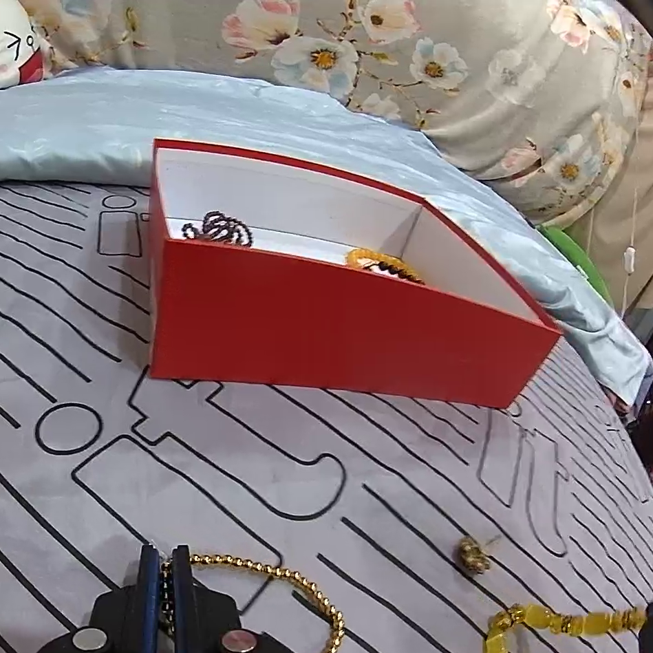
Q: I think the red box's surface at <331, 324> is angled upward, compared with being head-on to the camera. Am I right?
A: no
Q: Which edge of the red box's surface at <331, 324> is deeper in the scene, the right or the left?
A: the right edge
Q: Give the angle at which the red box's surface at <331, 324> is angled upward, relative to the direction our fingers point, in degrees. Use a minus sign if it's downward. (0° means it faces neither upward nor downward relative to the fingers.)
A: -40
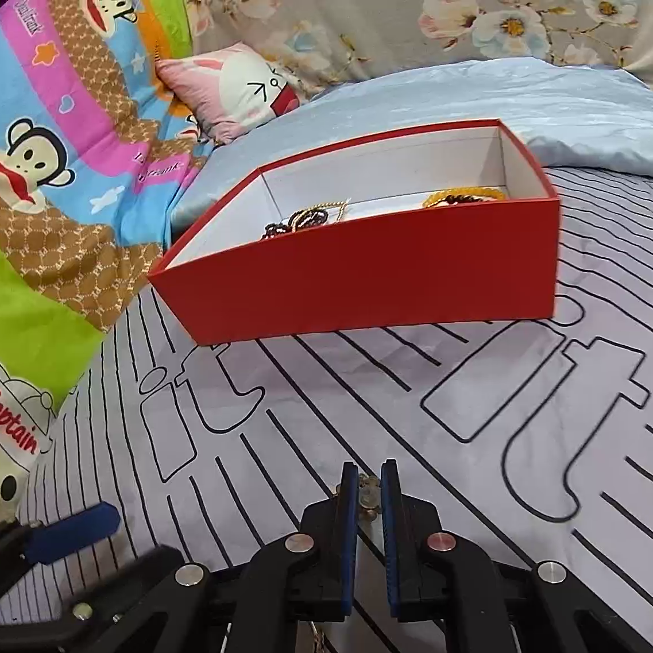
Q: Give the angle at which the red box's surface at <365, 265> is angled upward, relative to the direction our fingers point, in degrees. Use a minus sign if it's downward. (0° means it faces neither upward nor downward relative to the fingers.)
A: -41
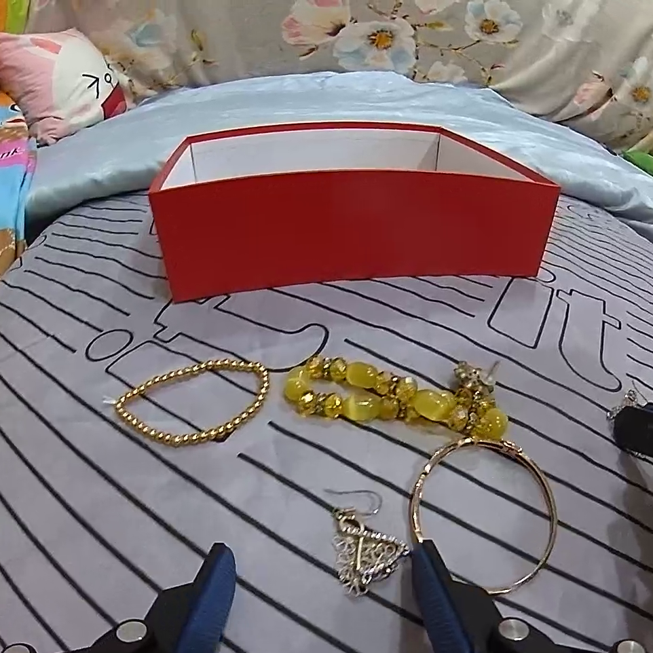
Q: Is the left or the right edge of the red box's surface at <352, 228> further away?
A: the right edge
